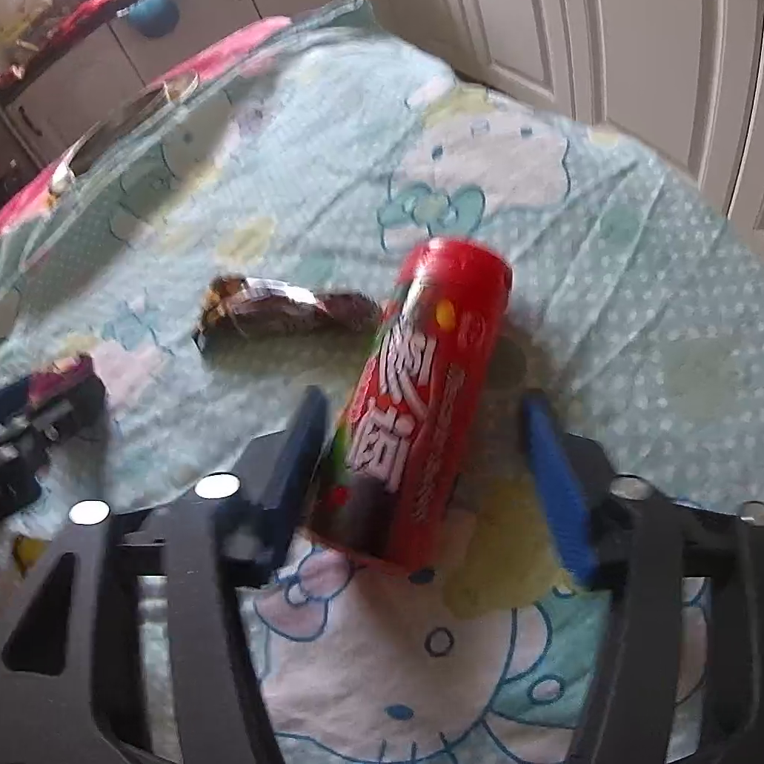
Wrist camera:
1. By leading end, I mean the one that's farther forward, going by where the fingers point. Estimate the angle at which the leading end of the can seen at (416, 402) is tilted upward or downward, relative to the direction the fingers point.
up by 44 degrees
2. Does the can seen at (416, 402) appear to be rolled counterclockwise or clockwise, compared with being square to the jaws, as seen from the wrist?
CW
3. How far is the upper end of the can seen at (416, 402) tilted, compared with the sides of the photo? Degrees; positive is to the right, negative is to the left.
15
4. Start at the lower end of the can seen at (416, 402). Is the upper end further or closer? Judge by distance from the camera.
further
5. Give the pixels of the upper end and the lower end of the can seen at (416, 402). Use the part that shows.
(460, 237) and (371, 564)
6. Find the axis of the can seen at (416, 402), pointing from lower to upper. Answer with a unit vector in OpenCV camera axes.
[0.28, -0.91, 0.30]
